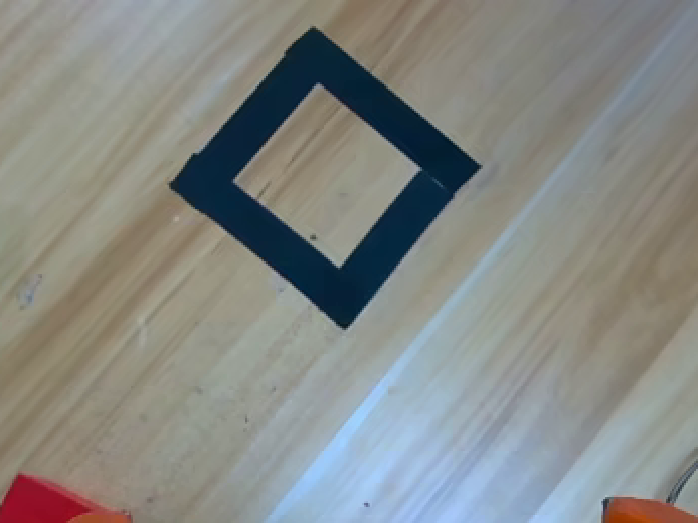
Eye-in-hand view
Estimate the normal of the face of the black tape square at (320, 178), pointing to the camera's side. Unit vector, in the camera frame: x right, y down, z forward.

x=0.10, y=-0.34, z=-0.94

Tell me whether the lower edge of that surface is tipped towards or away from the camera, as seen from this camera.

Towards the camera

